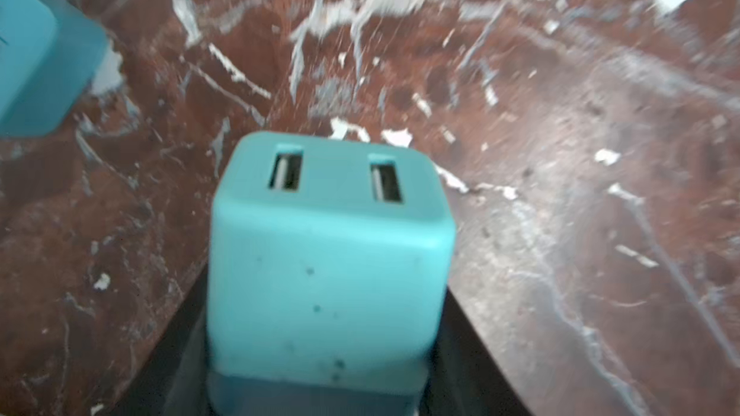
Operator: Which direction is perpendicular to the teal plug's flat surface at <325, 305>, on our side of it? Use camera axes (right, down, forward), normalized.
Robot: x=0.06, y=0.55, z=-0.83
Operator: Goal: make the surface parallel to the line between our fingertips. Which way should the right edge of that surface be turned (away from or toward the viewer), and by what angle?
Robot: Turn it 2 degrees away from the viewer
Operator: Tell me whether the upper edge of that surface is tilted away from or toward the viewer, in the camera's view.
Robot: Toward
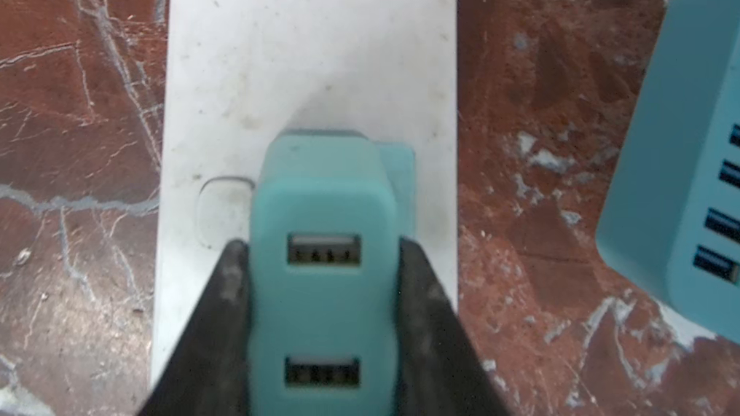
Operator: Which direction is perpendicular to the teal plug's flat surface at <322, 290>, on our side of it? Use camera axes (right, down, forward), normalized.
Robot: x=0.13, y=0.26, z=-0.96
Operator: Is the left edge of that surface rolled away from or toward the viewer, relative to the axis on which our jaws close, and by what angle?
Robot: 1 degree toward
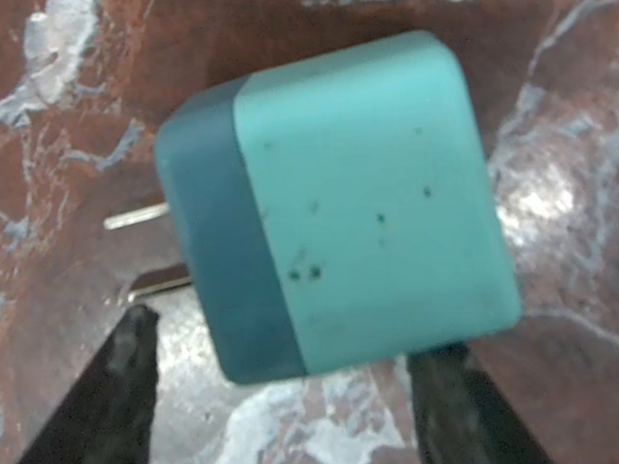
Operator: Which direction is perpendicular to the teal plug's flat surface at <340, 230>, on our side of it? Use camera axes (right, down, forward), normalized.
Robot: x=-0.07, y=0.44, z=-0.89
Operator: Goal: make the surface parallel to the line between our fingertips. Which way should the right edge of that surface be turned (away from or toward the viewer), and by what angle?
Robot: Turn it 8 degrees away from the viewer
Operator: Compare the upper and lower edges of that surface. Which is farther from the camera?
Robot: Lower
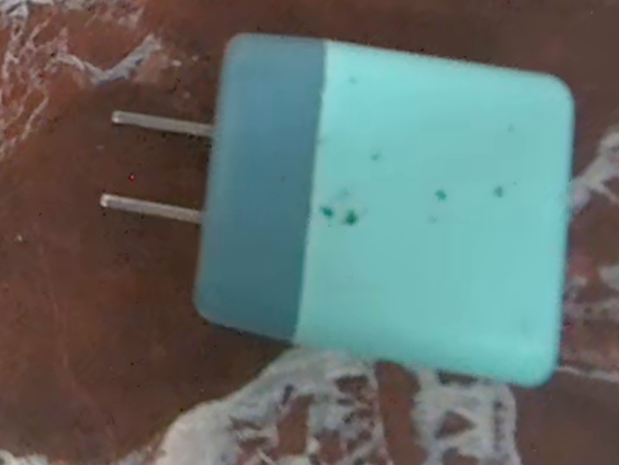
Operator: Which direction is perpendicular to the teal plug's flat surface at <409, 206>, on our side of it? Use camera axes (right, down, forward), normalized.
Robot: x=0.15, y=-0.07, z=-0.99
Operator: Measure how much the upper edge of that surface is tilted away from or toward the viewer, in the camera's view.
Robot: 6 degrees away
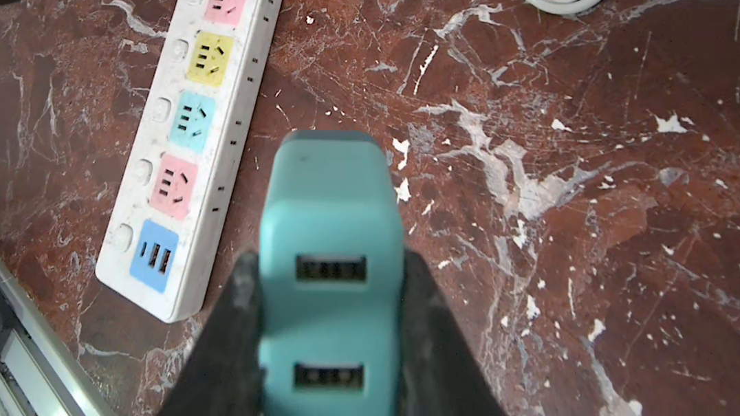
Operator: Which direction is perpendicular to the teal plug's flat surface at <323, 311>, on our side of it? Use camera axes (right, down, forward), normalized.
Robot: x=0.10, y=0.36, z=-0.93
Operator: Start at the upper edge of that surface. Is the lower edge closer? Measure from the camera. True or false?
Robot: False
